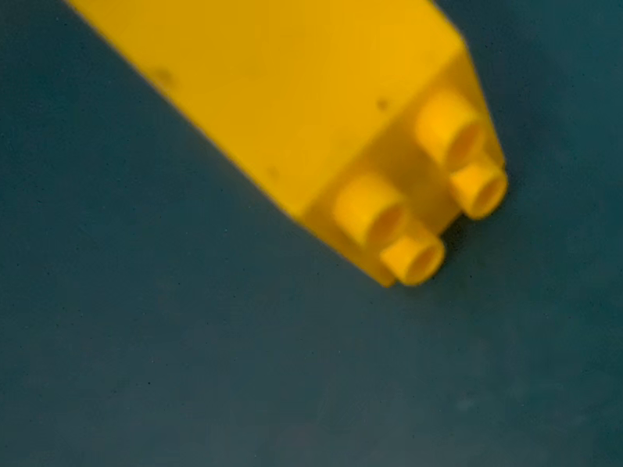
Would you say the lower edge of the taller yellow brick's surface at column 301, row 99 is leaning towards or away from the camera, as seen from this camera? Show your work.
Normal (right, down, forward): [-0.36, -0.25, -0.90]
Result: Towards.
